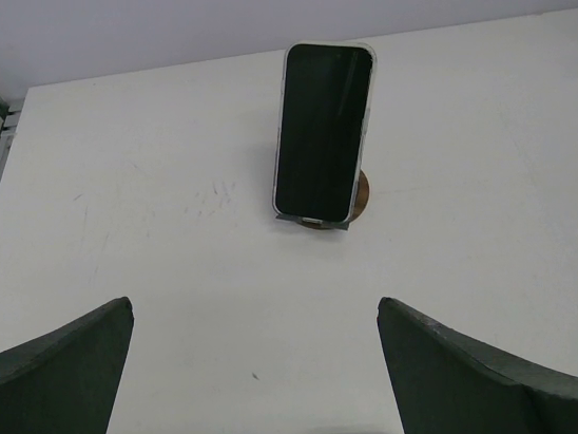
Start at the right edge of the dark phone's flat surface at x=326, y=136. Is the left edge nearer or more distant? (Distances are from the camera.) More distant
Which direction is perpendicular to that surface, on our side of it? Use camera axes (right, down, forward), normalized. x=-0.24, y=0.28, z=-0.93
